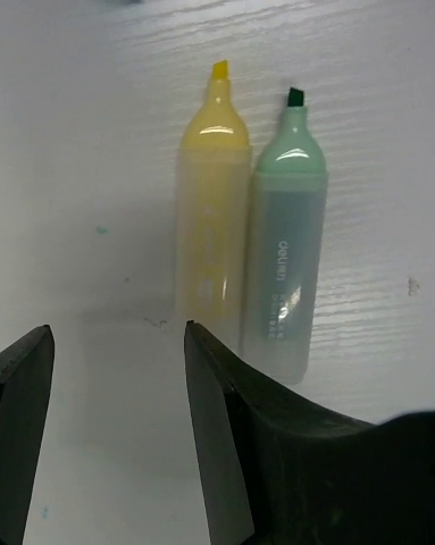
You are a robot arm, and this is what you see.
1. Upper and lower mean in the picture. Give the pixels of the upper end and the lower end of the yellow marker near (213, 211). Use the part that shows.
(220, 60) and (205, 349)
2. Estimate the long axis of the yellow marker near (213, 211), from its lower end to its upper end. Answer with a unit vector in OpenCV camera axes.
x=0.06, y=-0.93, z=-0.35
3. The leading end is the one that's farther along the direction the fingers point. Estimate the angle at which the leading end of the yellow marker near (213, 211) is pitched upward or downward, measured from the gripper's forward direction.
upward by 61°
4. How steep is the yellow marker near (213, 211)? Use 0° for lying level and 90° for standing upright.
3°
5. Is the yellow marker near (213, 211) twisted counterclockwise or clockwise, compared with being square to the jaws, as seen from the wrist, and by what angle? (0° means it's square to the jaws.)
0°
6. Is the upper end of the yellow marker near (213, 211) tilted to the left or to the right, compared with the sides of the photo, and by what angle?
to the right by 3°
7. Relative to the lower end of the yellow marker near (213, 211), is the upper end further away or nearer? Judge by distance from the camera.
nearer
